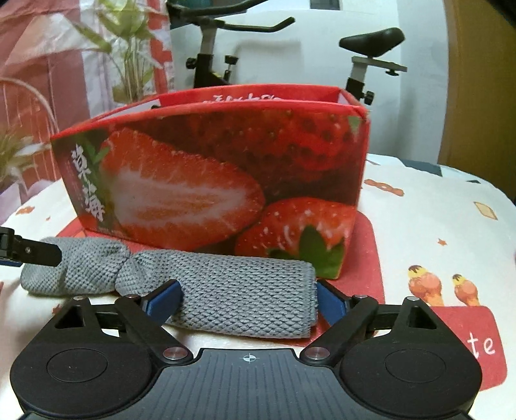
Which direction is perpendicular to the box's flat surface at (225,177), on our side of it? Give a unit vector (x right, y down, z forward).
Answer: [-0.27, 0.52, -0.81]
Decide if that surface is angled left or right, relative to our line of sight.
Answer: Left
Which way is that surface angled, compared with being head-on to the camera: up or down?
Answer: Down
